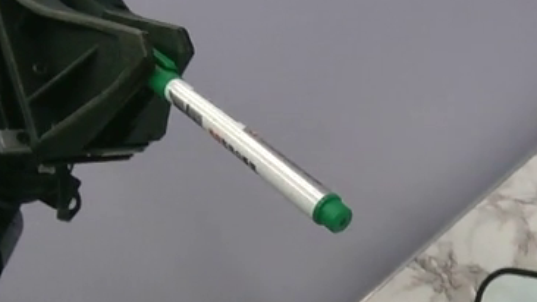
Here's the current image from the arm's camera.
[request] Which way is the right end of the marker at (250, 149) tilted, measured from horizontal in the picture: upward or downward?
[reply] Downward
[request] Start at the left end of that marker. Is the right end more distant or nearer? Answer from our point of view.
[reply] Nearer
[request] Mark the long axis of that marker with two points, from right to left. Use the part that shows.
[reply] (347, 226) and (146, 66)
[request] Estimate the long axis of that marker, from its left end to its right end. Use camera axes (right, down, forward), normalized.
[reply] (0.59, 0.45, -0.67)
